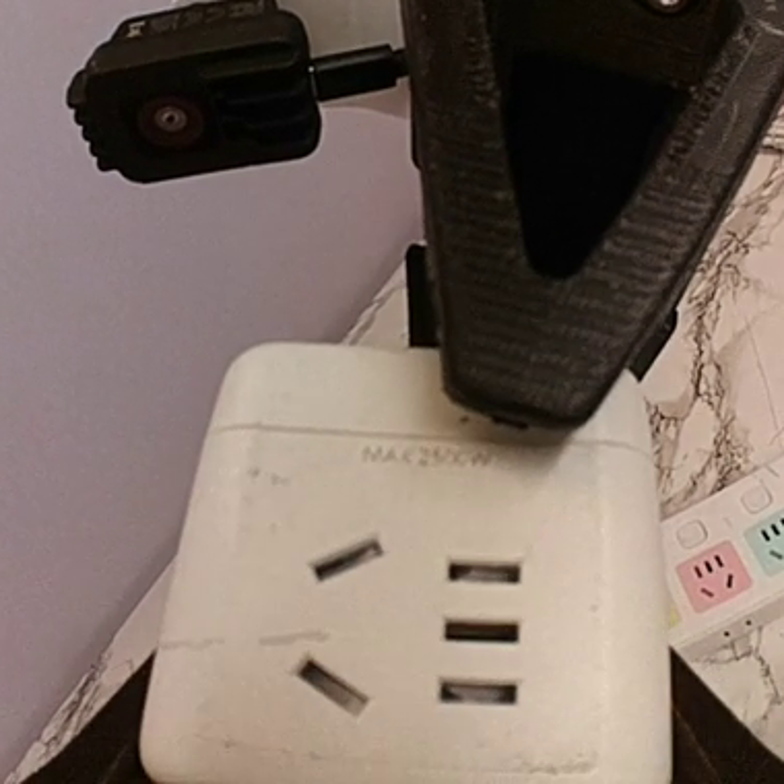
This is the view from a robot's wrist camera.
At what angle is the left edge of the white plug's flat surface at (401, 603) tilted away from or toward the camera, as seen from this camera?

4° away

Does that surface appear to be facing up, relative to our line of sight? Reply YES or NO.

YES

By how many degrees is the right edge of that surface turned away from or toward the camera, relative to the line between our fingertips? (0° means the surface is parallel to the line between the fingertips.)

3° toward

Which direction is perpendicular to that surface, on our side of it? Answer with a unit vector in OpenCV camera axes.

(-0.08, -0.50, -0.86)

